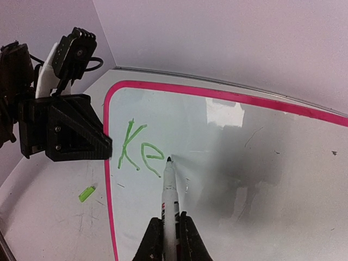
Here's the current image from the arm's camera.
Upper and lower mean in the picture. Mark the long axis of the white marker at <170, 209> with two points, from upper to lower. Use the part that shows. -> <168, 157> and <172, 260>
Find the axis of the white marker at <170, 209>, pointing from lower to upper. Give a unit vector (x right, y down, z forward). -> x=-0.04, y=-0.36, z=0.93
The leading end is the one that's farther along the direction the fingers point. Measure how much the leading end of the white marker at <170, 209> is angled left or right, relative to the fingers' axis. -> Left by 1 degree
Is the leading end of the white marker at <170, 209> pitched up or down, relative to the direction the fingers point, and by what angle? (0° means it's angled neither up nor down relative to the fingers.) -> Down by 5 degrees
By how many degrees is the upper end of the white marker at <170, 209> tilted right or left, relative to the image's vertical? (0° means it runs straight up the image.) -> Left by 2 degrees
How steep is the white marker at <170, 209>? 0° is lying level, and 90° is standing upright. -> 26 degrees
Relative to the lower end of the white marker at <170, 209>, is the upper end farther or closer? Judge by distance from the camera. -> Farther
